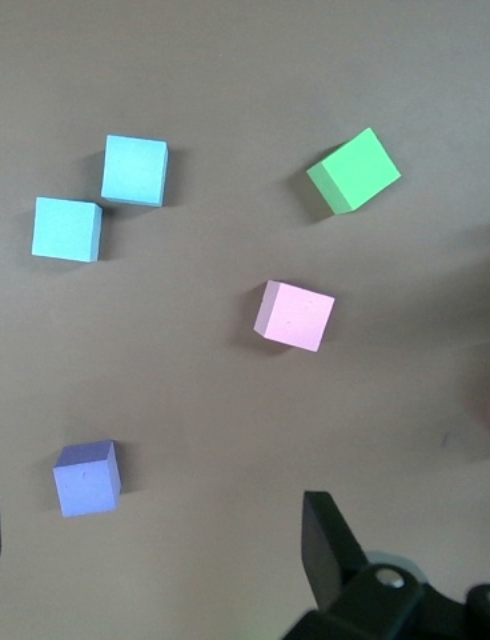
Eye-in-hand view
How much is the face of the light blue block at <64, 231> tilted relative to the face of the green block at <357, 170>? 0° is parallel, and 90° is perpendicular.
1 deg
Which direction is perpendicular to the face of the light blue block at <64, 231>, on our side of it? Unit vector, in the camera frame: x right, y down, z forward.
(0.14, 0.11, -0.98)
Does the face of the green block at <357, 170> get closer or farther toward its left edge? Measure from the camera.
closer
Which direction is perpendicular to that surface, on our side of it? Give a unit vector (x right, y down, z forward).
(0.14, 0.13, -0.98)
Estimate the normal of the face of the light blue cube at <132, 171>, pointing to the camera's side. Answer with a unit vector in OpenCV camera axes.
(0.11, 0.16, -0.98)
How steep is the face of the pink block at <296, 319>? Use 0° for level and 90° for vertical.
1 deg
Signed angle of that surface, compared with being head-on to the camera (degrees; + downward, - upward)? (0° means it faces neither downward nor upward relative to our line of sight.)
8
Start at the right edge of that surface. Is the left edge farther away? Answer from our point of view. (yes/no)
no
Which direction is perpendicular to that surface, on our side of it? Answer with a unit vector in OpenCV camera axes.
(0.13, 0.13, -0.98)
